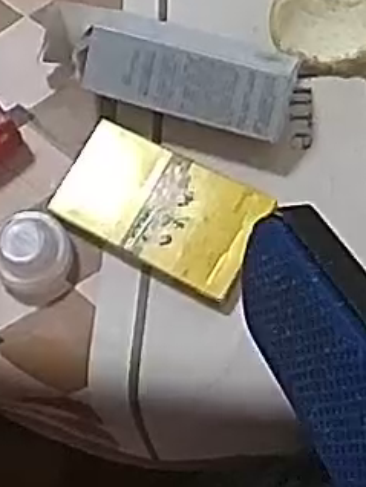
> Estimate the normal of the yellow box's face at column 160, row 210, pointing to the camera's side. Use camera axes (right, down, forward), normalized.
[-0.06, -0.21, -0.97]
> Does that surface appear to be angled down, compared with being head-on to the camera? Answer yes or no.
No
